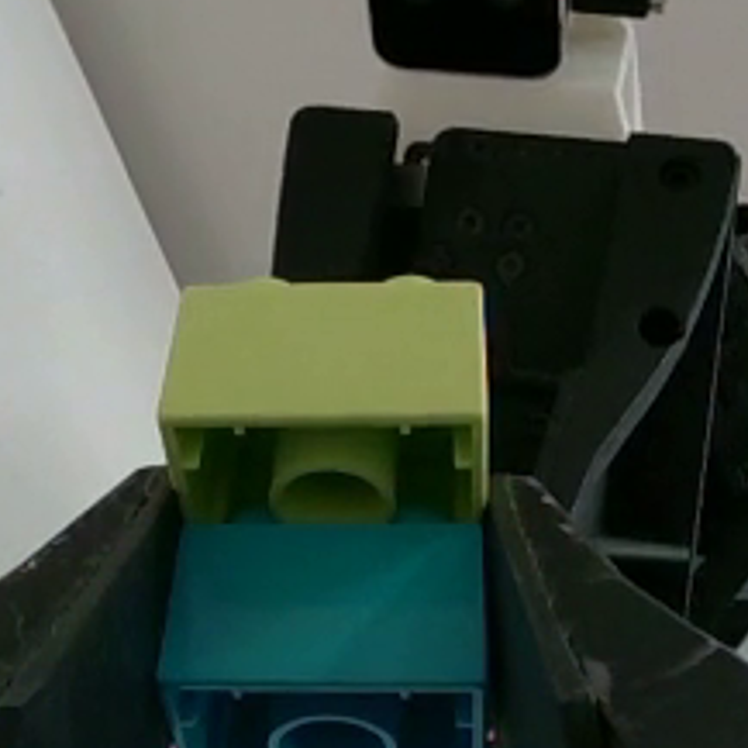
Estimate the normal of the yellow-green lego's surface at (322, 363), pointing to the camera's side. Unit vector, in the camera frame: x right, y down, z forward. (-0.07, -0.71, -0.70)
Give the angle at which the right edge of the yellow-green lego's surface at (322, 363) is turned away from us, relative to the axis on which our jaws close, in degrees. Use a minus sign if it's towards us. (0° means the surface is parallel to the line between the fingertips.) -3
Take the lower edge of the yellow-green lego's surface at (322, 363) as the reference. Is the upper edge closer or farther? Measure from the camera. Farther
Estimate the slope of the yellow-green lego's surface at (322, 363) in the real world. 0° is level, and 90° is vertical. 68 deg
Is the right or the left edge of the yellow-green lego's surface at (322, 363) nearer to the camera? The right edge
